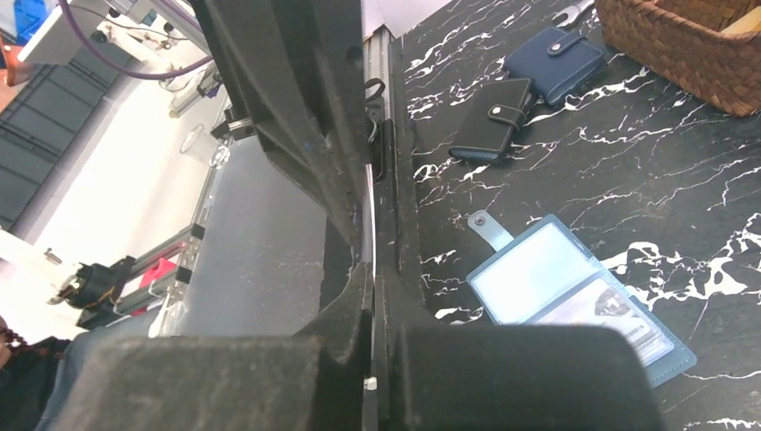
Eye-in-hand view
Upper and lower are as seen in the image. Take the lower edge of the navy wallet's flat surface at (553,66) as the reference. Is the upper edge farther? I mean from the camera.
Yes
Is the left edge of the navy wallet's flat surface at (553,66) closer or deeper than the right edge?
Deeper
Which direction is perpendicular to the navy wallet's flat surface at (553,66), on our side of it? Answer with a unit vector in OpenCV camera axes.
(-0.58, -0.46, -0.67)
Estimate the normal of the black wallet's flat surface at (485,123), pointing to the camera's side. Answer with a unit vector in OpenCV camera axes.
(-0.62, -0.43, -0.66)
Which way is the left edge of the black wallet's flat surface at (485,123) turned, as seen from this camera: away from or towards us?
Away from us
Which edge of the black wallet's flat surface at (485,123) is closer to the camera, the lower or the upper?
The lower edge
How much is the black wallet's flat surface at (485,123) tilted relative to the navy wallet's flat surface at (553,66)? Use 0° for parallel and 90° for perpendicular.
3°
